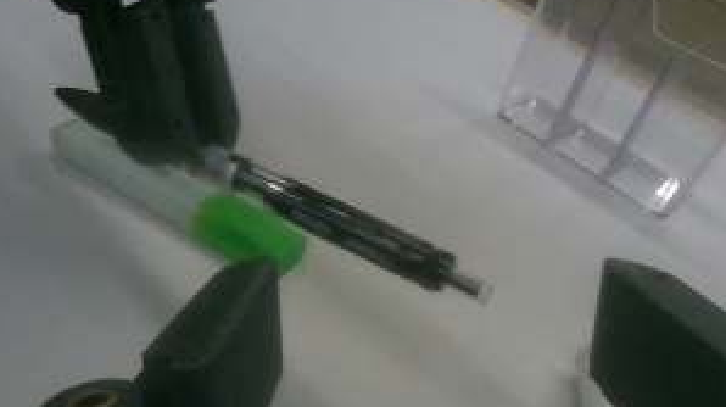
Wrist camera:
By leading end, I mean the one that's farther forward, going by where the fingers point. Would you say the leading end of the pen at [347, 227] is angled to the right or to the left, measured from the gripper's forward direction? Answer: left
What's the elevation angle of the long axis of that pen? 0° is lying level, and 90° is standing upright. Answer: 5°
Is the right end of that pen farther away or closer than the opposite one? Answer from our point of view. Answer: closer
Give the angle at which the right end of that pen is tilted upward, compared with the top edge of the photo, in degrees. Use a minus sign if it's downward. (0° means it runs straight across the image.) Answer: -27
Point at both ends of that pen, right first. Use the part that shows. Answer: [487, 297] and [200, 152]
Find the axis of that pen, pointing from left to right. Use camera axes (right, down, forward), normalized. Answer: (0.84, 0.40, -0.37)
